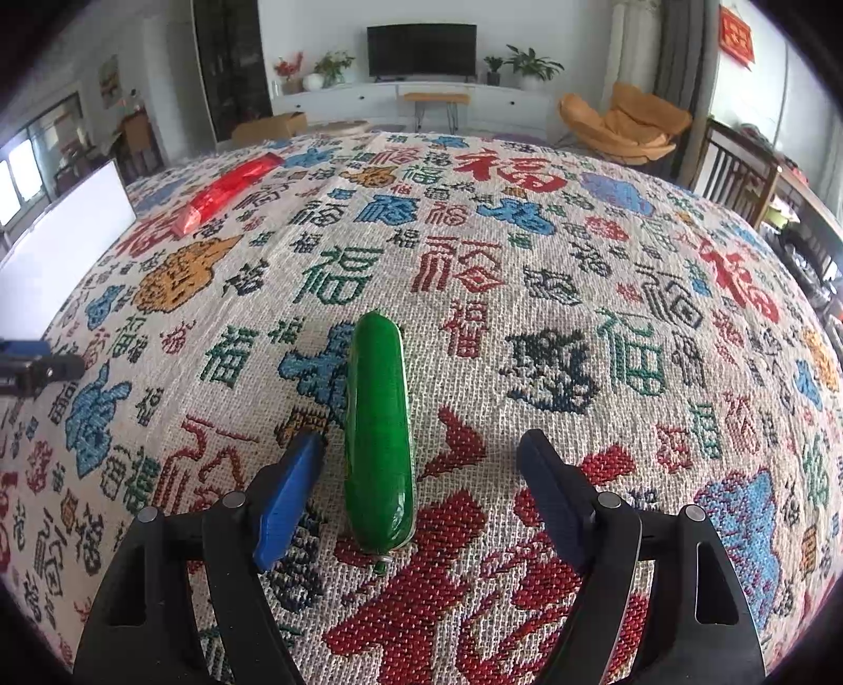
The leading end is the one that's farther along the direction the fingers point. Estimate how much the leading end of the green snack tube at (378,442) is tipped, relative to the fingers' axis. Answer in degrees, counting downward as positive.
-39
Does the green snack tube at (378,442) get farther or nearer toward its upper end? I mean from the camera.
Farther.
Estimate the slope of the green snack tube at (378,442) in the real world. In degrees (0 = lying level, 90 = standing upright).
1°.
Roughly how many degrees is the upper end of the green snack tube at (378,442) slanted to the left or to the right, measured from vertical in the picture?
Left by 2°.
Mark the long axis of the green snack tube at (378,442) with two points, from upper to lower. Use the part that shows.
(377,311) and (384,572)
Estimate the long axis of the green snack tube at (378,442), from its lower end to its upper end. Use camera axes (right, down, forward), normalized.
[-0.08, -0.79, 0.61]
